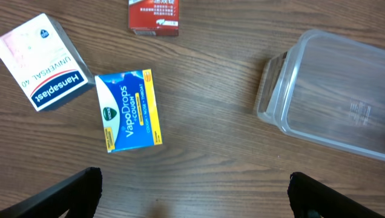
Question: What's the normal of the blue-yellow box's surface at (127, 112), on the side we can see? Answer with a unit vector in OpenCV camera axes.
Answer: [0.12, 0.03, -0.99]

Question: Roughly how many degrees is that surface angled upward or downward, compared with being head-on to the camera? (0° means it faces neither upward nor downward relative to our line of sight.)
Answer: Down by 2°.

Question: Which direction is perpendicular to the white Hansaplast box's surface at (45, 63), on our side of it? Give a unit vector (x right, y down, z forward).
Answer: [0.08, 0.04, -1.00]

